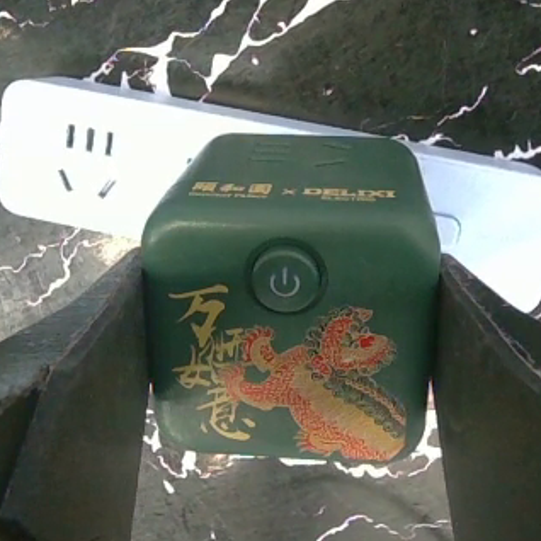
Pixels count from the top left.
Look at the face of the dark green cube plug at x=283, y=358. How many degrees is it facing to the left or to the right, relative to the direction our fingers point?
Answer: Left by 4°
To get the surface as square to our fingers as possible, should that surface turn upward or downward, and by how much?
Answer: Turn it down by 36°
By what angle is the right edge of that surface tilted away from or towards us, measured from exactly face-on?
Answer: Towards by 5°
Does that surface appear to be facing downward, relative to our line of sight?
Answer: Yes
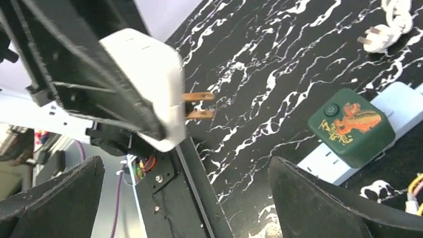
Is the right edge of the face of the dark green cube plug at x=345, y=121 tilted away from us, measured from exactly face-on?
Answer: No
